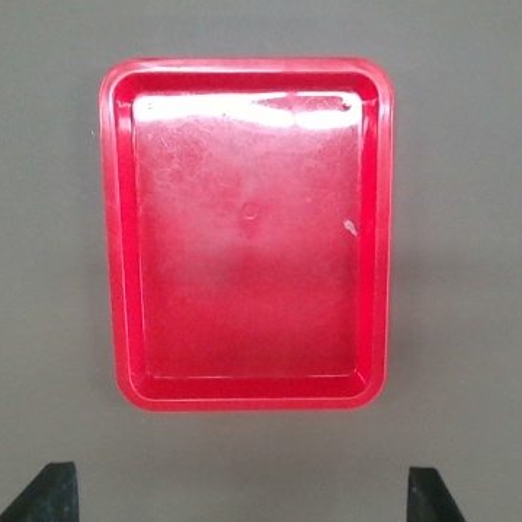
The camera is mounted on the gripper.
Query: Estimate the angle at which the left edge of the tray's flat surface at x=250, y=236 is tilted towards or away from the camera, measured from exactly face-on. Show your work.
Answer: Normal (right, down, forward): [-0.03, 0.17, -0.99]
Result: away by 3°
